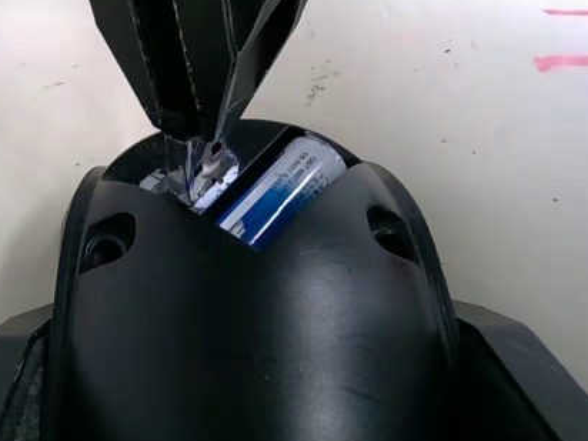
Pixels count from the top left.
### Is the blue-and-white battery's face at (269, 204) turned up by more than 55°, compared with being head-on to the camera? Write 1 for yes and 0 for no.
0

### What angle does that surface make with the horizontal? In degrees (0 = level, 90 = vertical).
7°.

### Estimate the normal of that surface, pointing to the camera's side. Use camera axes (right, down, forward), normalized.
(0.14, -0.65, -0.75)

